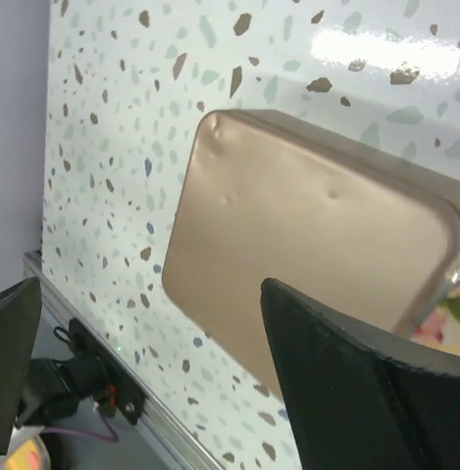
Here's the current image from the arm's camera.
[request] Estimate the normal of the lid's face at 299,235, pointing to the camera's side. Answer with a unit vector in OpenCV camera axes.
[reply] [-0.63, 0.21, -0.75]
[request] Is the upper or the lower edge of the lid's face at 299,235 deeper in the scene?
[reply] Lower.
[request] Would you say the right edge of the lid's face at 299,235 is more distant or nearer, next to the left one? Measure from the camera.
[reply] Nearer.
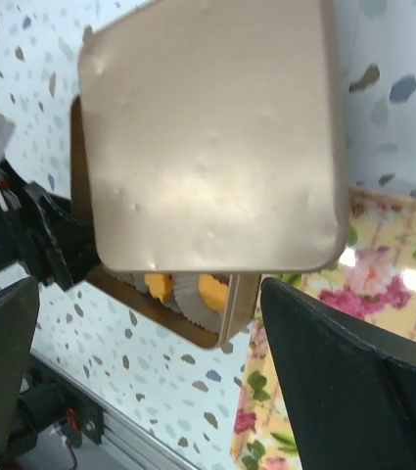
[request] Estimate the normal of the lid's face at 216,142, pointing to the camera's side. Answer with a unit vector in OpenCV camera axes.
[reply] [-0.48, 0.14, -0.86]
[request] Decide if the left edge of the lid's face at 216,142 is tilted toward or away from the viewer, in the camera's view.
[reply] Away.
